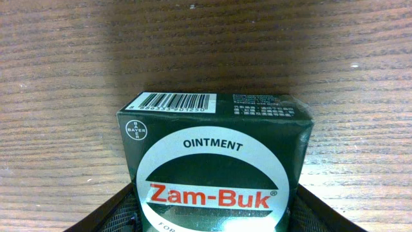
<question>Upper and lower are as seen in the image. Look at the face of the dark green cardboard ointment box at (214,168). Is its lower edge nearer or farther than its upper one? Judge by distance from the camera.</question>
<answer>Farther</answer>
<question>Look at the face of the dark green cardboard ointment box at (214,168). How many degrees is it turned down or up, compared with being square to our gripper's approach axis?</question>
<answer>7 deg up</answer>
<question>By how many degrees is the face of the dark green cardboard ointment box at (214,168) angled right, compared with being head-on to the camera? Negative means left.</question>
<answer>-3</answer>
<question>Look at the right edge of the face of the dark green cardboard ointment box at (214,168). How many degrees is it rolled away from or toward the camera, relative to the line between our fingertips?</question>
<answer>4 deg toward</answer>
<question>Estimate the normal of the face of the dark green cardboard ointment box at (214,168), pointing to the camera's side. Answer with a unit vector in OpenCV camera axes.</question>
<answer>x=-0.08, y=0.32, z=-0.94</answer>
